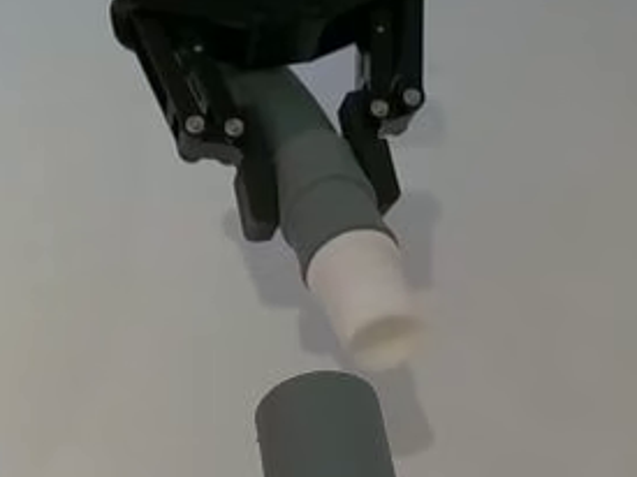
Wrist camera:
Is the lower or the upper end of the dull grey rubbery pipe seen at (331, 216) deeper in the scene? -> the upper end
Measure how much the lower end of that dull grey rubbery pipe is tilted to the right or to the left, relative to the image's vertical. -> 22 degrees to the right
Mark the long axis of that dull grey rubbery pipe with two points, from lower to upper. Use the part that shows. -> (393, 366) and (264, 54)
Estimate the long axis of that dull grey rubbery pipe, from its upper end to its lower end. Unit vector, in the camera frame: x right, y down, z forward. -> (0.29, 0.71, -0.64)
